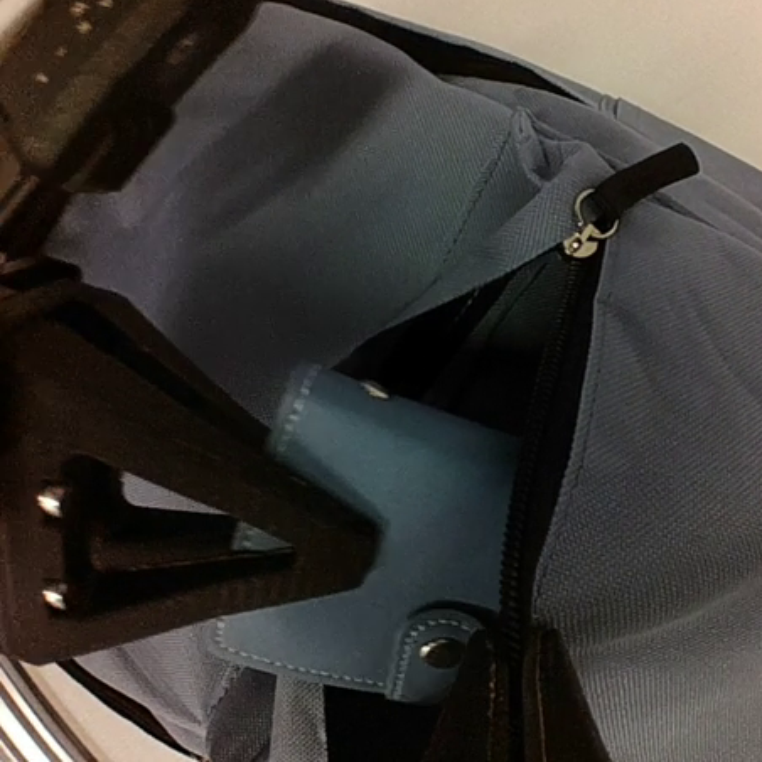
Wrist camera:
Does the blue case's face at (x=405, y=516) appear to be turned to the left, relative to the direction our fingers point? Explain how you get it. Normal (right, down, forward): (0.08, 0.13, -0.99)
Fingers: (0.22, -0.48, 0.85)
Result: No
